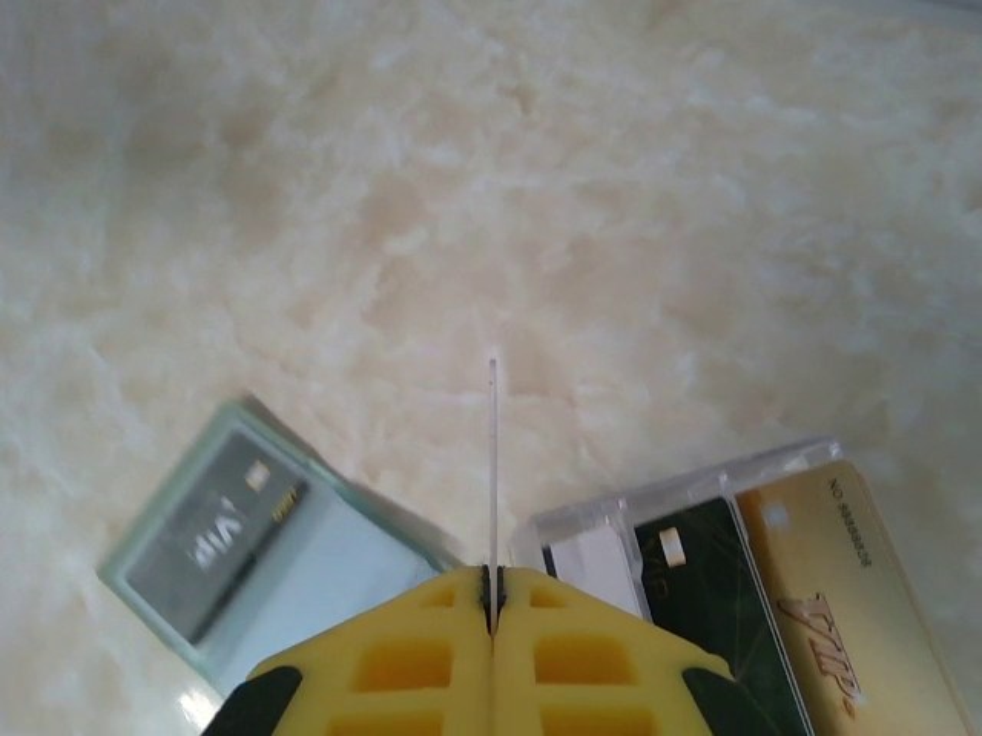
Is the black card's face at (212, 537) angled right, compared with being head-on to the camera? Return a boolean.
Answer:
False
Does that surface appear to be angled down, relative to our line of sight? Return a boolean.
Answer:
False
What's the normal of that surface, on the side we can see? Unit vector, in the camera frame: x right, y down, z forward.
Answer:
(-0.22, -0.36, -0.91)
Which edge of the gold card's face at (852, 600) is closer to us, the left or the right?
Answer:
The right edge.
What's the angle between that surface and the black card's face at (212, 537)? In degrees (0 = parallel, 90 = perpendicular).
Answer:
30°.
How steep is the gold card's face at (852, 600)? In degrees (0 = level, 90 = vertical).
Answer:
29°.
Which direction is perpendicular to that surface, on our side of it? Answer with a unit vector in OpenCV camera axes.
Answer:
(-0.68, -0.23, -0.70)
